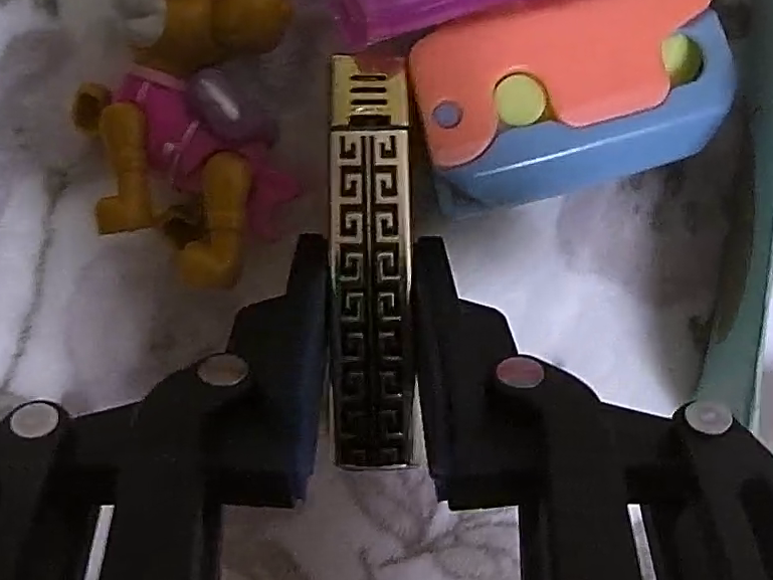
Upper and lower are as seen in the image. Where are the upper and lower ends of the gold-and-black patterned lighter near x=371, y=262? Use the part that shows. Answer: x=368, y=55 and x=372, y=468
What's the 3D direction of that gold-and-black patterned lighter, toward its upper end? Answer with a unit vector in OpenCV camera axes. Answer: [-0.01, -1.00, -0.02]
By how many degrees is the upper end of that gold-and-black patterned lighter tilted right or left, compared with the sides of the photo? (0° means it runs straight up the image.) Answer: 1 deg left
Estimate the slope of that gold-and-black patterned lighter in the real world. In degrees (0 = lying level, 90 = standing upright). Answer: 1 deg
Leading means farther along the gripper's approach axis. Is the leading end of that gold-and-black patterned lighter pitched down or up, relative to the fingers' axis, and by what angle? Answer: 58 deg up
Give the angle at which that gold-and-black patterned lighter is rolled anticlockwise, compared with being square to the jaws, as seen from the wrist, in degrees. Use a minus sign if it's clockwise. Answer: 1
